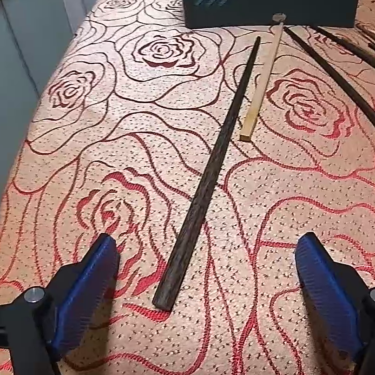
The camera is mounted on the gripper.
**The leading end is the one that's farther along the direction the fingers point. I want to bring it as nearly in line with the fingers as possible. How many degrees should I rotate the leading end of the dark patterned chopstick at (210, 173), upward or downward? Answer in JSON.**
{"turn": "down", "degrees": 35}

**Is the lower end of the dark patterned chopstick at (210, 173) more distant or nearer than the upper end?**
nearer

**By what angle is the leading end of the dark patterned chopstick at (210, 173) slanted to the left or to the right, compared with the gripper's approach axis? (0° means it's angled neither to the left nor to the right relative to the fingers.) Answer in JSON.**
{"direction": "right", "degrees": 21}

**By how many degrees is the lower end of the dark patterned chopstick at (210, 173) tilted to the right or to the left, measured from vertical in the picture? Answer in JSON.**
{"direction": "left", "degrees": 20}

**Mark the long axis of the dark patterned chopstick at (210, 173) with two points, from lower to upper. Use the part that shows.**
(160, 309) and (260, 37)

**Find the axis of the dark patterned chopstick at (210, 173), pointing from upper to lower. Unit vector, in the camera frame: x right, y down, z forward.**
(-0.33, 0.78, -0.53)

